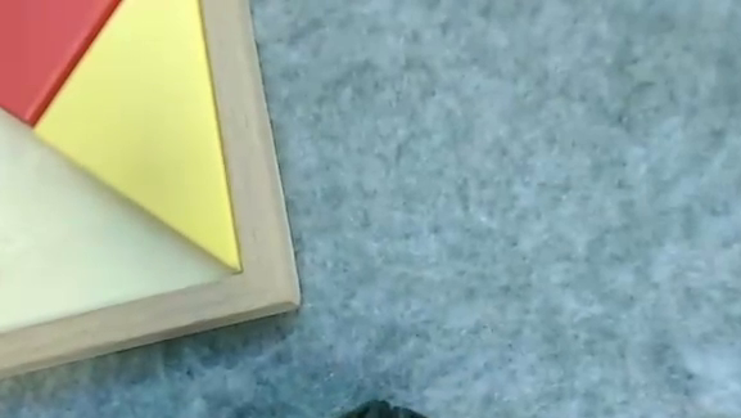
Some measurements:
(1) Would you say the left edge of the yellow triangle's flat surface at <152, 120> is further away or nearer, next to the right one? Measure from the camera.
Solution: further away
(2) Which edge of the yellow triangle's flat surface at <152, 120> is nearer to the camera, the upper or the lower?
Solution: the lower edge
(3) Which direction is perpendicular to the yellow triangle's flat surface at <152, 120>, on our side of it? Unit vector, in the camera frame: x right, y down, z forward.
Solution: (-0.19, -0.31, -0.93)
